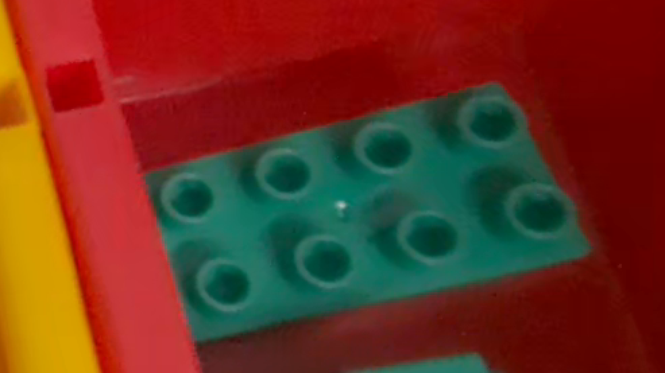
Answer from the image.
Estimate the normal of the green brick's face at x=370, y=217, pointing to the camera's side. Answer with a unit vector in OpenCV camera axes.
(0.41, -0.33, -0.85)
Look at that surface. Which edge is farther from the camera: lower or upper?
The upper edge.
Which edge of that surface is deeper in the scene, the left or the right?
The right edge.
